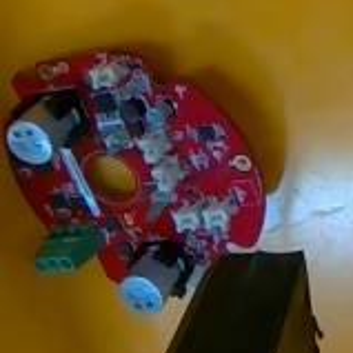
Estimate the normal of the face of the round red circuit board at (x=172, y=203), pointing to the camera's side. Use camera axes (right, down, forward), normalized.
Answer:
x=-0.44, y=0.57, z=-0.70
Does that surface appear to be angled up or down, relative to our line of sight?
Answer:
down
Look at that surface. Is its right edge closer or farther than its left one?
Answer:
closer
